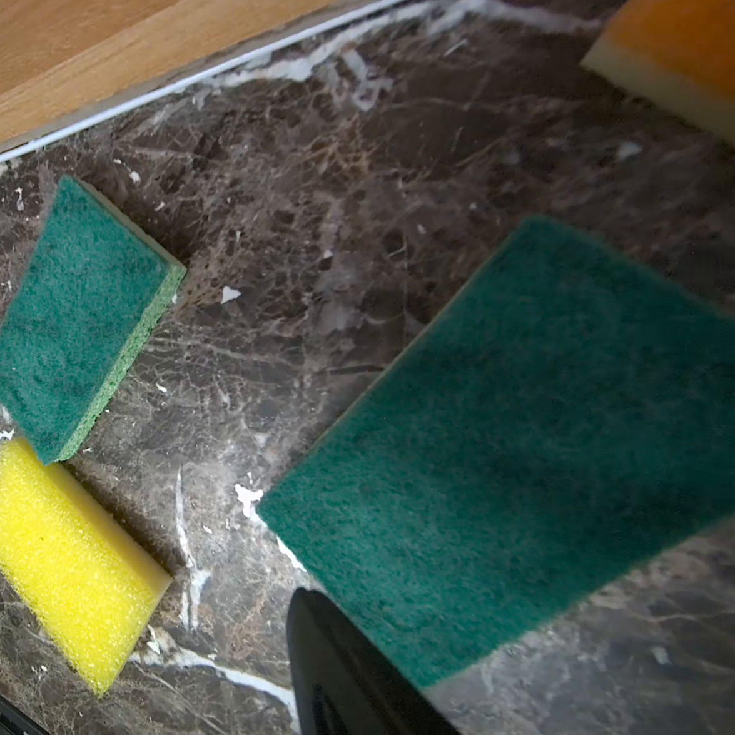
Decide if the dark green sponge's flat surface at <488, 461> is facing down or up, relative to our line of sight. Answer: down
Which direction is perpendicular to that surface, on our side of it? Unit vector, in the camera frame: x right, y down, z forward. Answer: [-0.10, 0.09, -0.99]
